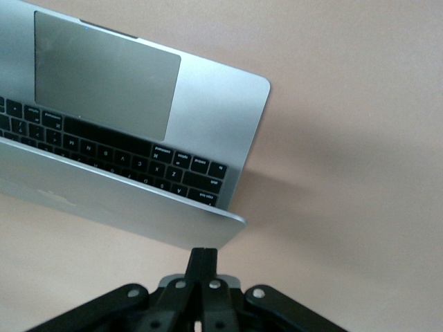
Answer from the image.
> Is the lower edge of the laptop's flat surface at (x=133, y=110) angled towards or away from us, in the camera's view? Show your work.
Normal (right, down, forward): x=-0.10, y=0.38, z=-0.92
Result: away from us
